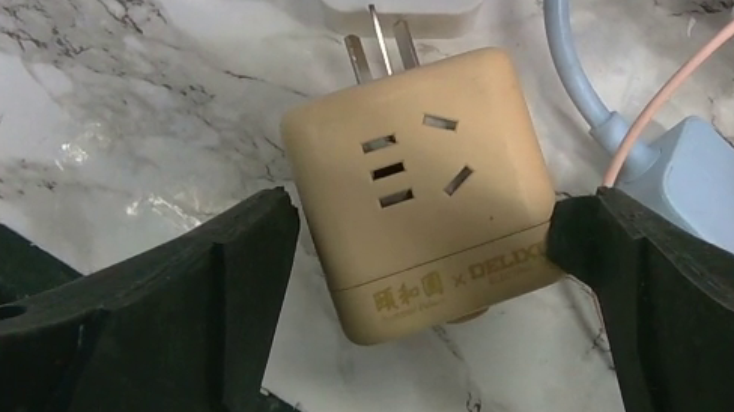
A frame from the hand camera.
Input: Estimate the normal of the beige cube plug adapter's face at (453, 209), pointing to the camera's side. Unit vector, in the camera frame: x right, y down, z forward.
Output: x=-0.06, y=0.07, z=-1.00
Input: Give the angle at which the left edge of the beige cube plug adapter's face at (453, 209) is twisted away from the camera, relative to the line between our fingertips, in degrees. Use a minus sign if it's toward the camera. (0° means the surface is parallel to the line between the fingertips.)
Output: -6
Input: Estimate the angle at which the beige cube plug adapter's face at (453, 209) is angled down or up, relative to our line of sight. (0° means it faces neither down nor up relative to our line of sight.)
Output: 4 deg down.
